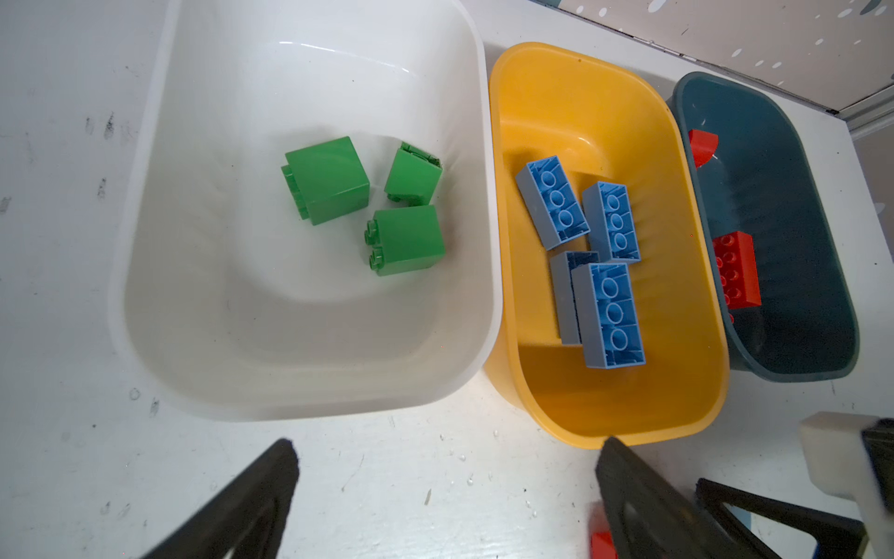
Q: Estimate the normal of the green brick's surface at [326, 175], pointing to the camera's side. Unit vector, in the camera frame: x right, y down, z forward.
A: [0.28, -0.21, -0.94]
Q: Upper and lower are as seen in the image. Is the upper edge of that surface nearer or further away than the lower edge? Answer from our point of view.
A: further away
